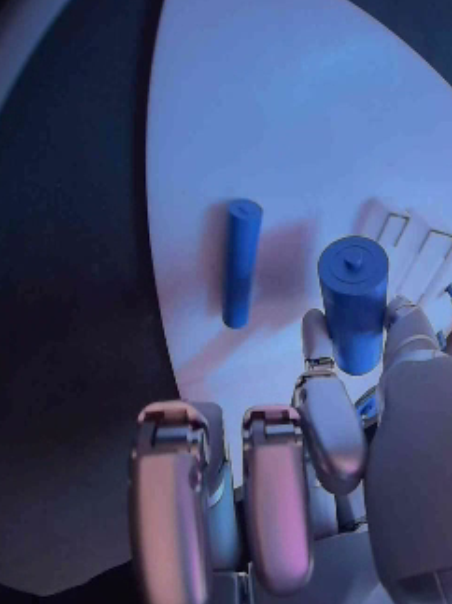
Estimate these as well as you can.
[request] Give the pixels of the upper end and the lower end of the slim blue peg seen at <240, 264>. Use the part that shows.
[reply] <247, 199> and <235, 328>
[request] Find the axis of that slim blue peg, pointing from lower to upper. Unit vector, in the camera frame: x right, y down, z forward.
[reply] (0.02, -0.73, -0.68)
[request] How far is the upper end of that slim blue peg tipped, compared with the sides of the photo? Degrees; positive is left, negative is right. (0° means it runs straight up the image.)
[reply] -5
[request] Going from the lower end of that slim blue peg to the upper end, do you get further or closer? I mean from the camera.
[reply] closer
